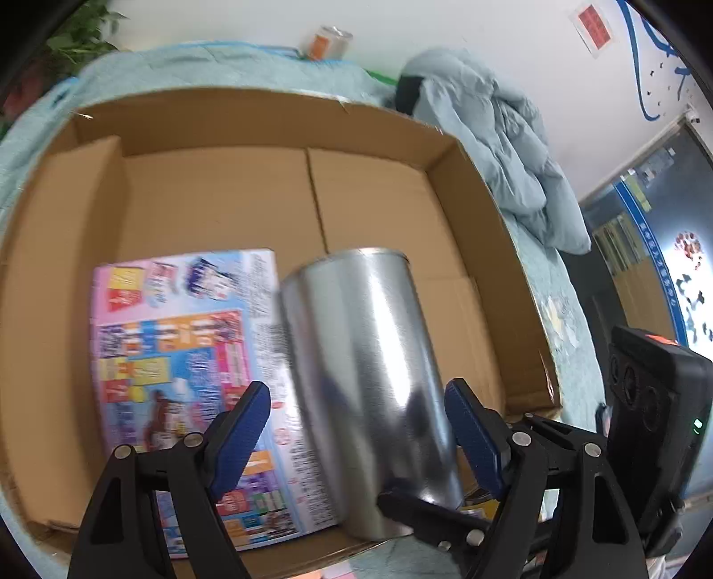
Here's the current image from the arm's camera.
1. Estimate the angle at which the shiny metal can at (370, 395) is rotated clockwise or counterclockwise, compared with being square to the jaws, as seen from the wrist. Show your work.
Ends: upper (337, 251); lower (403, 536)
Axis, lower to upper (right, down, forward): (-0.22, -0.93, 0.28)
Fingers: (-0.01, -0.20, 0.98)
Result: counterclockwise by 15 deg
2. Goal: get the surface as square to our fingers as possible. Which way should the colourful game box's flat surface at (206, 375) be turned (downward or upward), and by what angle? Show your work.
Normal (right, down, forward): (0.43, -0.36, -0.82)
Fingers: (-0.01, -0.20, 0.98)
Result: turn it downward by 35 deg
